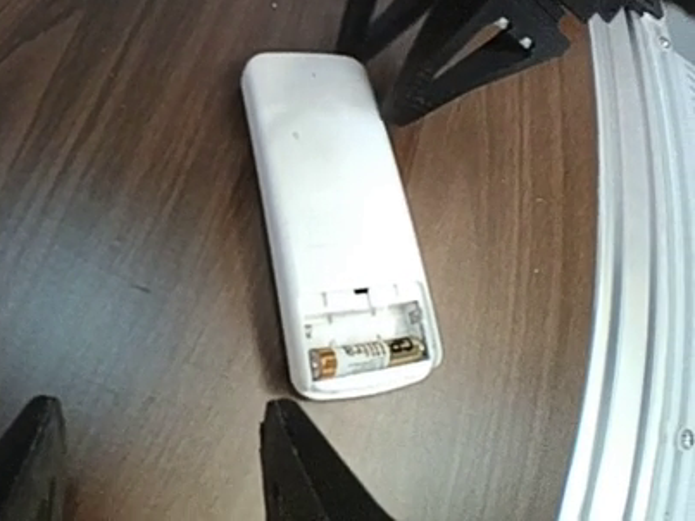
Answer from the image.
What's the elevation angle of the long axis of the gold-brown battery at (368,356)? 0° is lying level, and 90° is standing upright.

0°.

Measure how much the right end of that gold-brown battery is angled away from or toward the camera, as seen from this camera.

28° away.

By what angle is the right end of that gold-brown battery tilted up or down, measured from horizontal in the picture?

10° up.

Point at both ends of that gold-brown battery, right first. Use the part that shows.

(425,345) and (310,366)

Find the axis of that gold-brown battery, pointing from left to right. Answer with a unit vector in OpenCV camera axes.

x=0.89, y=-0.08, z=0.45

